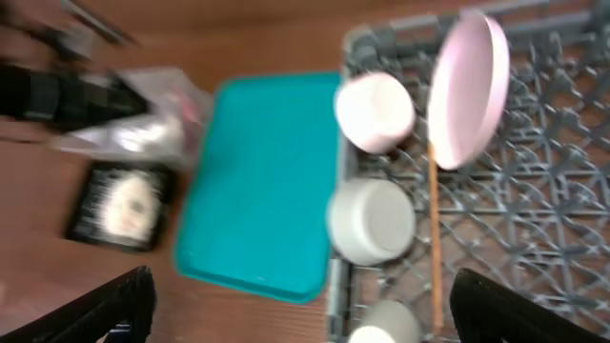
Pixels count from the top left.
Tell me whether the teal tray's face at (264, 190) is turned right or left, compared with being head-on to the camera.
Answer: left
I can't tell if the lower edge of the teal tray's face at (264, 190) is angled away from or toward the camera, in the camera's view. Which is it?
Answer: toward the camera
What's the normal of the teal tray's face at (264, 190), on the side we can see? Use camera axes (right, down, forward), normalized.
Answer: (-0.37, -0.33, -0.87)
